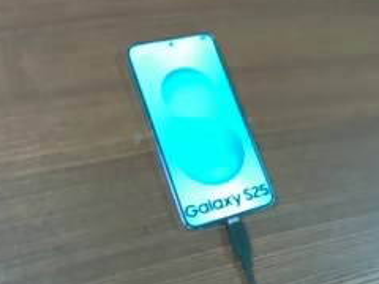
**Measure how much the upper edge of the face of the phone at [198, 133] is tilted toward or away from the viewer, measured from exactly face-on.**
24° away

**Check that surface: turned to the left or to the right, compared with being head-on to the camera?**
Right

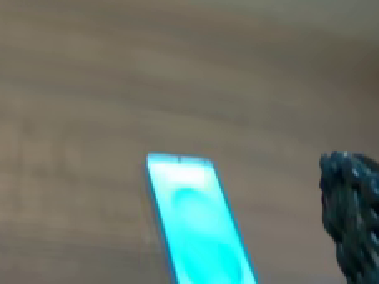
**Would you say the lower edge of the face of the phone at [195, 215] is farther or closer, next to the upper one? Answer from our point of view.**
Closer

